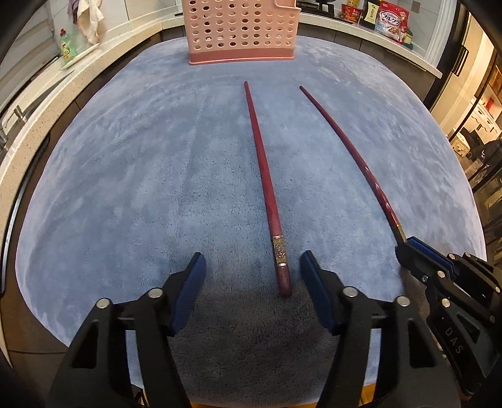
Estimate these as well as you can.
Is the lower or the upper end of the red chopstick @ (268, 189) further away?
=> The upper end.
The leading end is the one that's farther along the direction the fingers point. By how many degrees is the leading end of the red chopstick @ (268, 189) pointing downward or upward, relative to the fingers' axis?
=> 47 degrees upward.
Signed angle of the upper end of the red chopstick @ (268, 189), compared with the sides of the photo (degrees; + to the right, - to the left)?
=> -11
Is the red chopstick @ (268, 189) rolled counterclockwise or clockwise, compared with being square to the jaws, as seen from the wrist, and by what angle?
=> 9 degrees counterclockwise.
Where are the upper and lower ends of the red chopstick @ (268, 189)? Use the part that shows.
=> (245, 81) and (286, 297)
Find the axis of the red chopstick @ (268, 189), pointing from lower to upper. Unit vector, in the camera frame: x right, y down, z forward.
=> x=-0.12, y=-0.88, z=0.45
